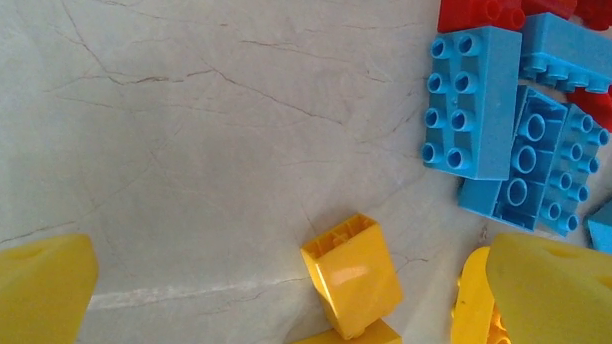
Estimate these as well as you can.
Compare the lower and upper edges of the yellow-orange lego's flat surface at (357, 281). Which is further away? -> Lower.
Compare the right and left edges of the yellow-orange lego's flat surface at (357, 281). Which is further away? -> Right.
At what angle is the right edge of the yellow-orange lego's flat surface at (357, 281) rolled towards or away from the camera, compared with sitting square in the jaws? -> Away by 23 degrees.
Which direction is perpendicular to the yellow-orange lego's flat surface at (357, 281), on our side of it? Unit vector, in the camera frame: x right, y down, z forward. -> x=0.42, y=0.19, z=-0.89
